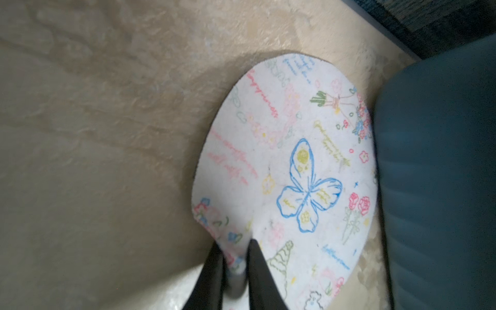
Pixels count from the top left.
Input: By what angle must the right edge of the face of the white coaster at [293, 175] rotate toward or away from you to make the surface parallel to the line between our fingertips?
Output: turn it toward me by 27°
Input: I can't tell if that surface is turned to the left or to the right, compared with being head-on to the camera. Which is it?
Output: to the right
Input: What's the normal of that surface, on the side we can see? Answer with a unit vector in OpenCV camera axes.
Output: [0.47, 0.06, -0.88]
